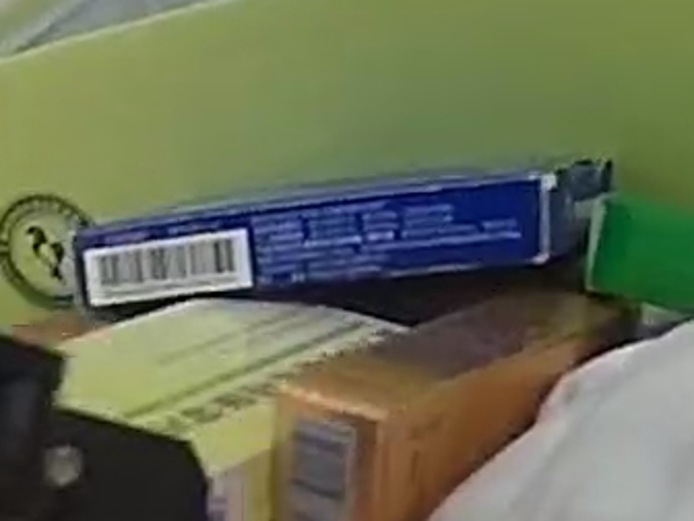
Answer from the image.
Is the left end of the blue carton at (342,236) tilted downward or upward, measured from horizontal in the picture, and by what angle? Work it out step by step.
Ends: left (73,274); right (613,207)
Result: downward by 7°

